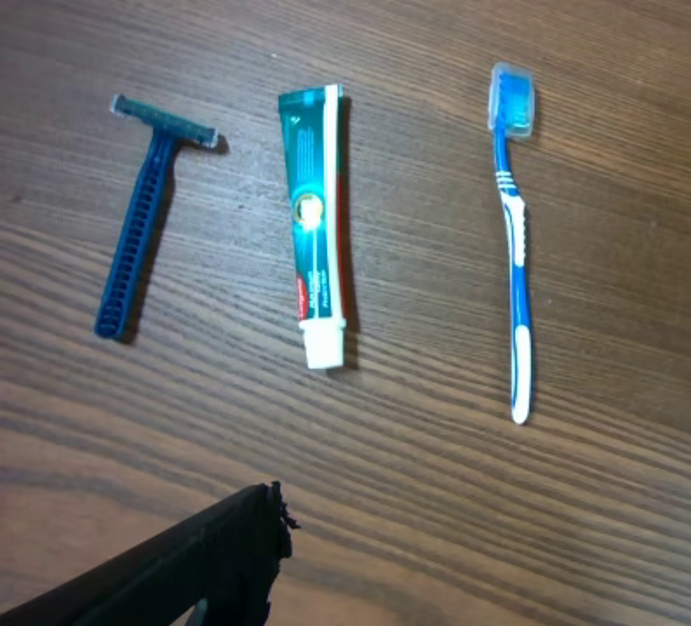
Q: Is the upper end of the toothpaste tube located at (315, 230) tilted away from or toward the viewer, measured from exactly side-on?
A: Away.
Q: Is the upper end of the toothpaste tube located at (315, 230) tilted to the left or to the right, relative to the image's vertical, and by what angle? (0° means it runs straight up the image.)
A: 3 degrees left.
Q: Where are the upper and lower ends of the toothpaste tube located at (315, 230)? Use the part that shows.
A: (308, 83) and (323, 368)
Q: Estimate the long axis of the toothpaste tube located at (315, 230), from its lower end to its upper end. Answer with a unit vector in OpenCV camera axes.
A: [-0.06, -0.98, 0.20]
